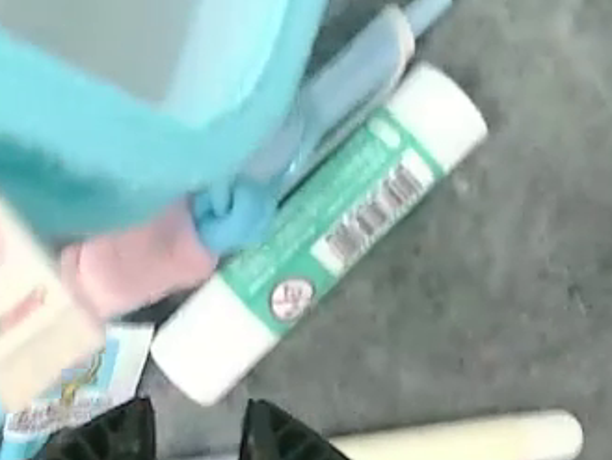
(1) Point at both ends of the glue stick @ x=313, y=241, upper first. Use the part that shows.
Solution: x=462, y=89 and x=174, y=383
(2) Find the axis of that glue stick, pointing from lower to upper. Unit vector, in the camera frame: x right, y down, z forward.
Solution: (0.70, -0.72, -0.01)
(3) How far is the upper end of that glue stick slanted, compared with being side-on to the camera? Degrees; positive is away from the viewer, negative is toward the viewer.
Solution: -1
